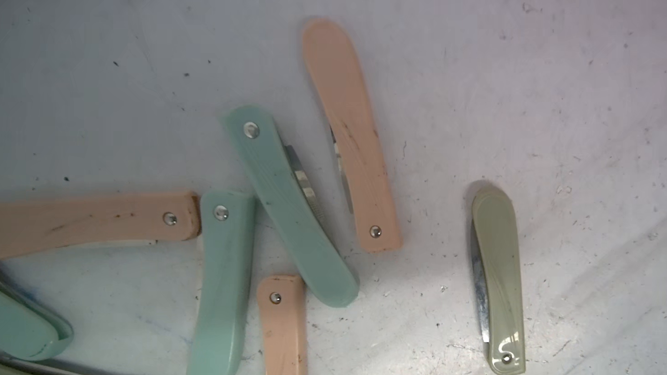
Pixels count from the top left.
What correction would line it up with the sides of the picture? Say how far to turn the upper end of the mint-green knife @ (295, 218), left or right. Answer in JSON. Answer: {"turn": "right", "degrees": 28}
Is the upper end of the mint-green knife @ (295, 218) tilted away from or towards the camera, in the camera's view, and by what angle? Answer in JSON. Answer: {"direction": "away", "degrees": 7}
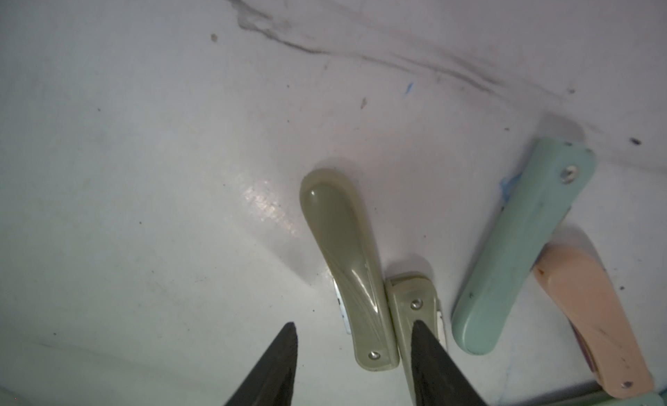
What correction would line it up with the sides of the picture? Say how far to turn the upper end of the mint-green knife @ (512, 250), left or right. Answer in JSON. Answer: {"turn": "left", "degrees": 28}
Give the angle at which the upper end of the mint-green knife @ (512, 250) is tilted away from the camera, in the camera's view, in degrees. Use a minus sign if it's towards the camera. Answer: -16
